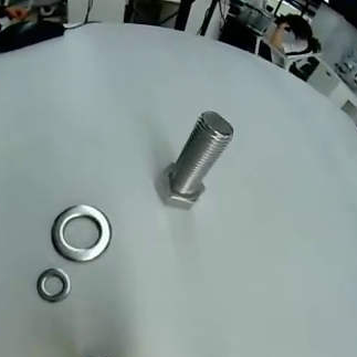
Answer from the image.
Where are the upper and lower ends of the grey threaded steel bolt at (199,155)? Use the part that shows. (220,115) and (177,195)
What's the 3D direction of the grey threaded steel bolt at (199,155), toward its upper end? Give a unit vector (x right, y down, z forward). (0.32, -0.61, -0.73)
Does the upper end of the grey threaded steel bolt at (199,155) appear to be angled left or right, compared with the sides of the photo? right
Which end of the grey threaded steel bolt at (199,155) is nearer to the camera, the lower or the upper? upper
